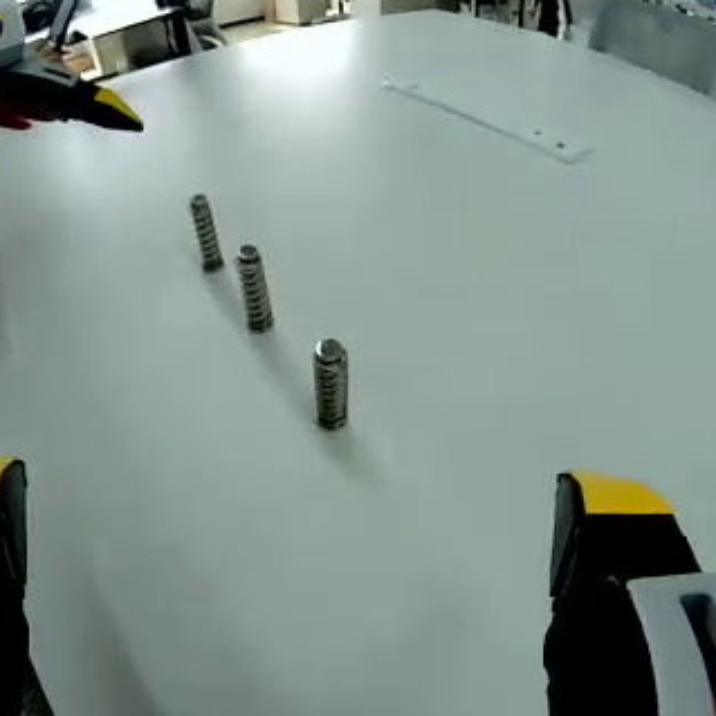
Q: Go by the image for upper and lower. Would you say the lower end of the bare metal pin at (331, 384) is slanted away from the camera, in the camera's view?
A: yes
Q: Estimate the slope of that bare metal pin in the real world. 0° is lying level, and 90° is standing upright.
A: 88°
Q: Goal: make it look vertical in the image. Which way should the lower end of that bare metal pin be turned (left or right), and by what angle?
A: turn it left by 2°
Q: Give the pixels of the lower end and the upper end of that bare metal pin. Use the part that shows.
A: (332, 429) and (329, 339)
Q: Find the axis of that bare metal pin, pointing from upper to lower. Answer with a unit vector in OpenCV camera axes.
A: (-0.01, 0.66, 0.75)
